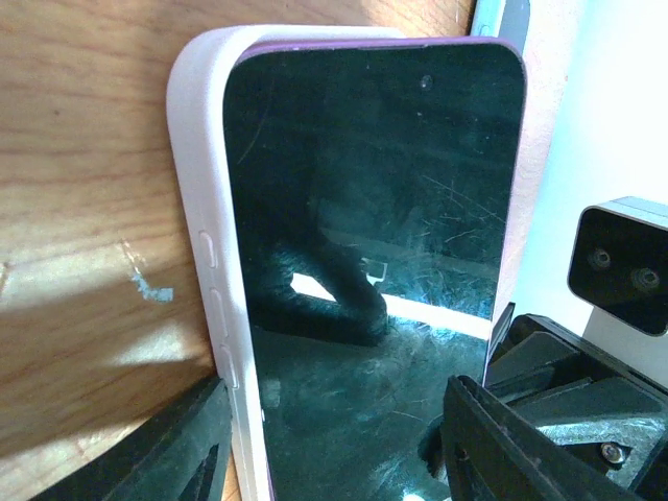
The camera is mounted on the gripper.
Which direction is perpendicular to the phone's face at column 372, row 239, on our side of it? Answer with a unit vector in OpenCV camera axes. x=0.45, y=0.35, z=-0.82
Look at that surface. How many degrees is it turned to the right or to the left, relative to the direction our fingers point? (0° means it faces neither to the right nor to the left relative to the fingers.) 27° to the right
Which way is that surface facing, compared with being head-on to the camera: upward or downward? downward
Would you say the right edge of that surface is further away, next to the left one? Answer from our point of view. yep
